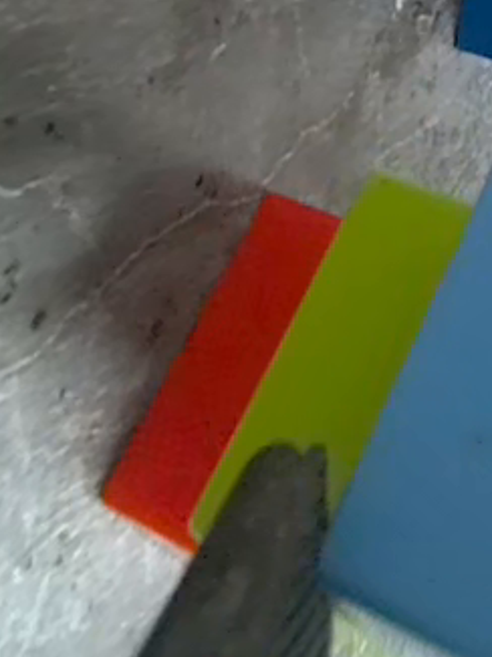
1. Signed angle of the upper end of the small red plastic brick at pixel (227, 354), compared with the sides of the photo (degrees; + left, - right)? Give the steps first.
Ends: upper (310, 200); lower (136, 524)
Result: -28
